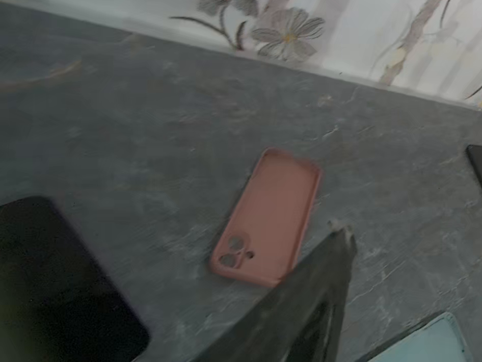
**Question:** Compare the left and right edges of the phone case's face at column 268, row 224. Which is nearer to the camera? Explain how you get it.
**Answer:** Normal (right, down, forward): [0.31, -0.56, -0.77]
Result: left

